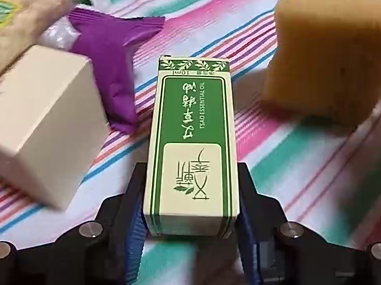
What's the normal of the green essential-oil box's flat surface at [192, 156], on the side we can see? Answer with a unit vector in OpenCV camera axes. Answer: (-0.03, -0.50, -0.87)
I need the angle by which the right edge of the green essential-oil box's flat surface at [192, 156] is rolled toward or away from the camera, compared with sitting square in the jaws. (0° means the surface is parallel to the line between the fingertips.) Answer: 2 deg toward.
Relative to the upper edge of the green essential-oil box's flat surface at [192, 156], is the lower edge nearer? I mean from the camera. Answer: Yes.
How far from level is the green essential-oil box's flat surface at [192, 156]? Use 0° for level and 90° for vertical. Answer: 2 deg.
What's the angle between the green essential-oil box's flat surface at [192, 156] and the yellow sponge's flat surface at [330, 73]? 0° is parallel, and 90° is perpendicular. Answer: 89 deg.
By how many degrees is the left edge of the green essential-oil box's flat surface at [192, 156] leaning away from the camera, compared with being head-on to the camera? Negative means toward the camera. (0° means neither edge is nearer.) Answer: 1
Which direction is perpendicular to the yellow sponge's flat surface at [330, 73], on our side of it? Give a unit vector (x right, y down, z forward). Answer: (-0.31, 0.82, -0.49)
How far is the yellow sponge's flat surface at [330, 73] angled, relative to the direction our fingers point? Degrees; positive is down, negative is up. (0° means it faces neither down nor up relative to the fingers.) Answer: 34
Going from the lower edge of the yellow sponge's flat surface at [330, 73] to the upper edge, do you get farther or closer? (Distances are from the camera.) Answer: Closer.
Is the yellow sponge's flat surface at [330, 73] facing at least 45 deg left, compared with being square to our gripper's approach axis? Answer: No.
